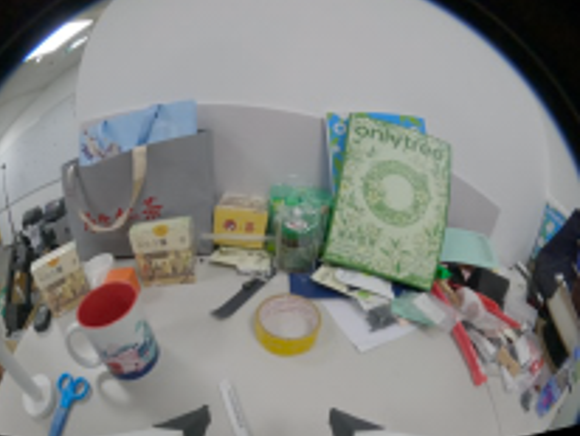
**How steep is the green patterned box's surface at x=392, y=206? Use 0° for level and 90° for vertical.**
66°

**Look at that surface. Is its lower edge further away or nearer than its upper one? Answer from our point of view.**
nearer

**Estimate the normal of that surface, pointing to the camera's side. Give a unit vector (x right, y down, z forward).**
[-0.23, -0.09, -0.97]

